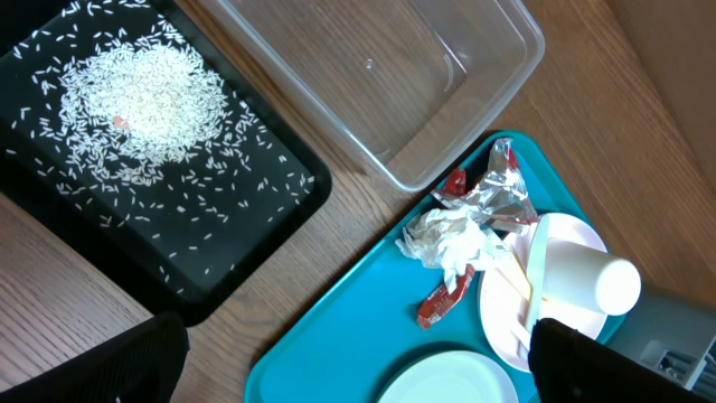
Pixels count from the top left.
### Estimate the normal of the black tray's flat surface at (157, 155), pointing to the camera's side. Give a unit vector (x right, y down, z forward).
[0.27, 0.06, -0.96]

